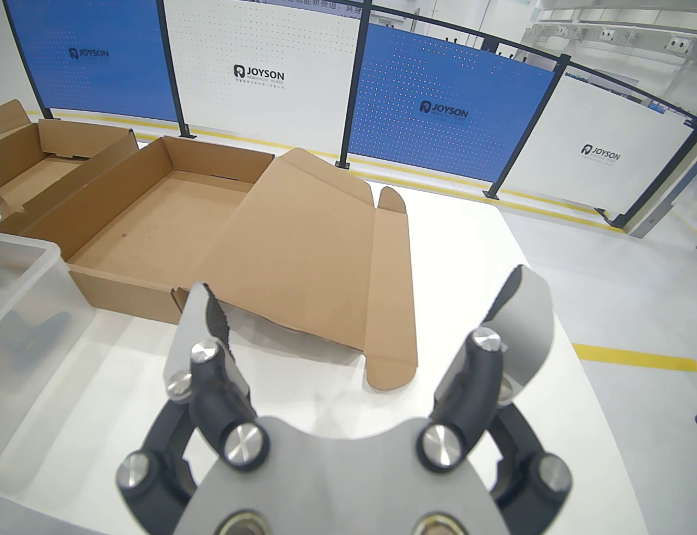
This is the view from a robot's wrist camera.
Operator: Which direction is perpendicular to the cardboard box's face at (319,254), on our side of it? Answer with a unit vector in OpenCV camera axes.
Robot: x=0.44, y=-0.60, z=-0.67
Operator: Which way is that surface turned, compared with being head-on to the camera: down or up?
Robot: Up.
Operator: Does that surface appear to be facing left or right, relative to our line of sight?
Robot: Right.
